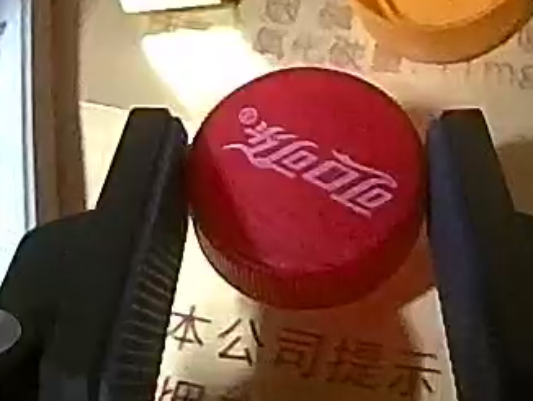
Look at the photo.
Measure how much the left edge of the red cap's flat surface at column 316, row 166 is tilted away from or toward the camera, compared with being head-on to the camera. 1° away from the camera.
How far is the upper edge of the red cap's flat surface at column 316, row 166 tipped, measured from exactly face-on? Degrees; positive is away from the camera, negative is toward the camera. 26
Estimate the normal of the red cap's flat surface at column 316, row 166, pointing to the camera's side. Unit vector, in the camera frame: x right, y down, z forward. [-0.05, -0.41, -0.91]
